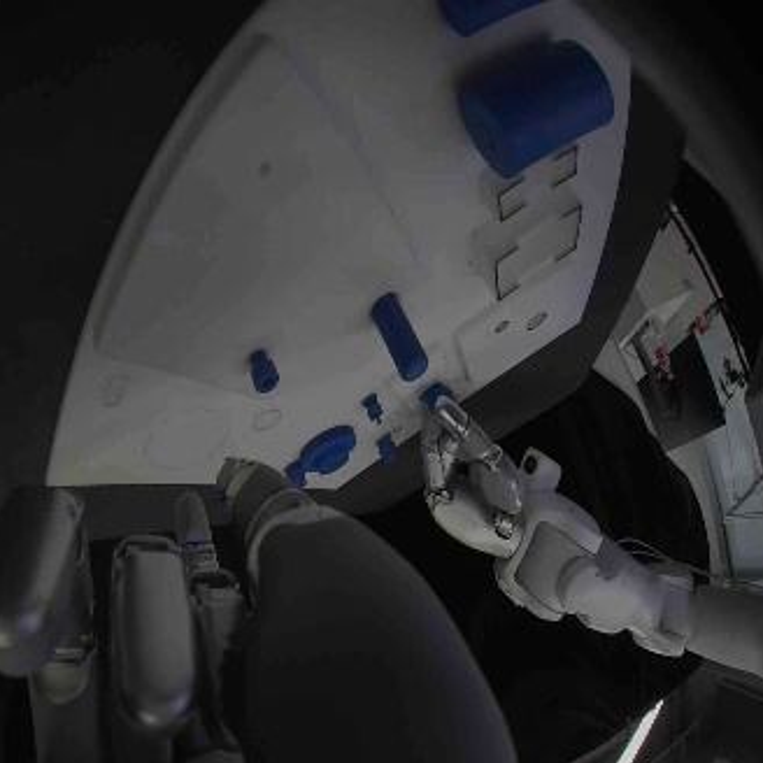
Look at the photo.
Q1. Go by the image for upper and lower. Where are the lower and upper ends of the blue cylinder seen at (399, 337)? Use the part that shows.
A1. (417, 377) and (380, 299)

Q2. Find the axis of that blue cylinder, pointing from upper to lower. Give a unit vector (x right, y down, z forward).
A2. x=0.42, y=0.82, z=-0.38

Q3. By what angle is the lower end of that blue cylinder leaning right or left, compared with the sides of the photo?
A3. Right by 26°

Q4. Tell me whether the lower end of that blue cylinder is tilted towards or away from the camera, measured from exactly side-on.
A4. Towards the camera

